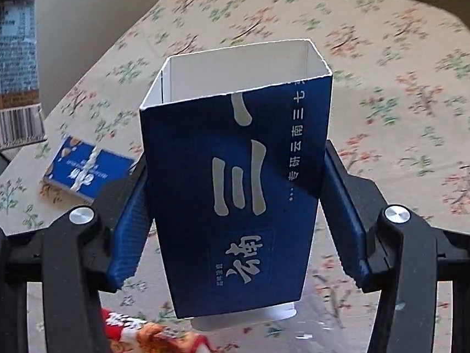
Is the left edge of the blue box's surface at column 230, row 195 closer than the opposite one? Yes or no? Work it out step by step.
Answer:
Normal (right, down, forward): x=0.15, y=0.53, z=-0.83
Result: yes
